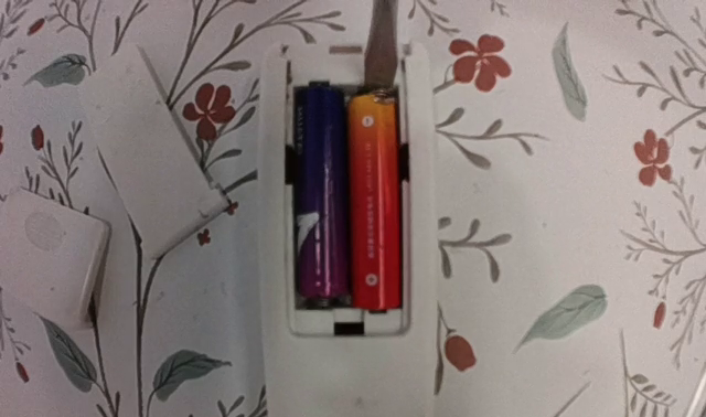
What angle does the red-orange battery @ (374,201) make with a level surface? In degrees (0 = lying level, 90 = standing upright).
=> 0 deg
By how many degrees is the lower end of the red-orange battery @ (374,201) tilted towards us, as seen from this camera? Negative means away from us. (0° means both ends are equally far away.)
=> 6
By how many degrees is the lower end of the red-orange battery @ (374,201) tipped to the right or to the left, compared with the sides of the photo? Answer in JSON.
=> {"direction": "right", "degrees": 1}
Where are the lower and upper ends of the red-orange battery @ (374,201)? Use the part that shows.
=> (375,310) and (372,92)
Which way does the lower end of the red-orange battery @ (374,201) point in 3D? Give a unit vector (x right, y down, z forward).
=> [0.01, 1.00, -0.08]
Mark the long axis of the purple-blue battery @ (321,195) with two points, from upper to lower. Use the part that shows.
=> (324,84) and (320,306)
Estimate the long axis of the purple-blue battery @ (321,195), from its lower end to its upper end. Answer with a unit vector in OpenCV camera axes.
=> [0.01, -1.00, 0.10]
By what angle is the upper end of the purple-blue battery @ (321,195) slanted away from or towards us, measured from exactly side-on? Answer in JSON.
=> {"direction": "away", "degrees": 8}
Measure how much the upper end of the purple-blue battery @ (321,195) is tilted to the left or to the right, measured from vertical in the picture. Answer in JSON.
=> {"direction": "right", "degrees": 1}
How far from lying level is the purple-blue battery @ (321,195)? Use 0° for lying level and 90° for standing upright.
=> 2 deg
